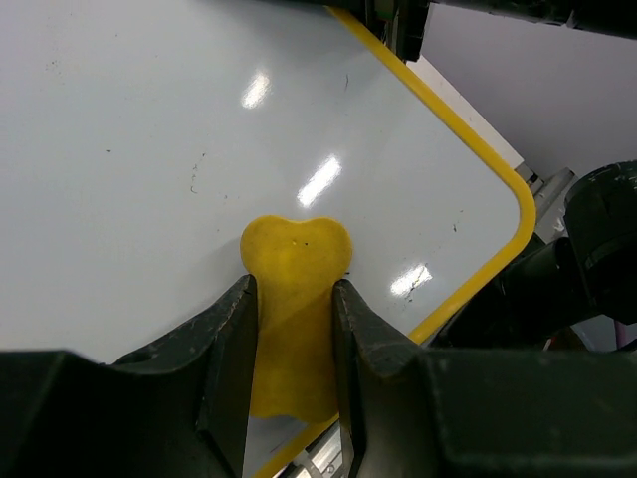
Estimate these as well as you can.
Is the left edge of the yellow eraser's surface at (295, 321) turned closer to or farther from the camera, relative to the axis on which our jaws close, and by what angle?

farther by 3 deg

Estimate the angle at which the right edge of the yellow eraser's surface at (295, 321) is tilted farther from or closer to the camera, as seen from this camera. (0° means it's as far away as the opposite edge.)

closer by 6 deg

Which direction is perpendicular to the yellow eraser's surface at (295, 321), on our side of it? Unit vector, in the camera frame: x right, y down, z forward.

[-0.04, -0.08, -1.00]

